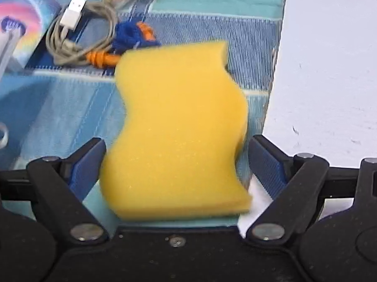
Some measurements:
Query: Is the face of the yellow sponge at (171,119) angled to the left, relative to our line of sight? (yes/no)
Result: yes
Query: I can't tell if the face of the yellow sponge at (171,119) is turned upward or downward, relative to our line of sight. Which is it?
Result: upward
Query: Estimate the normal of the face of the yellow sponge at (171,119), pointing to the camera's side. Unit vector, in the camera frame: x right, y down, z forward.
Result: [-0.11, -0.45, -0.89]
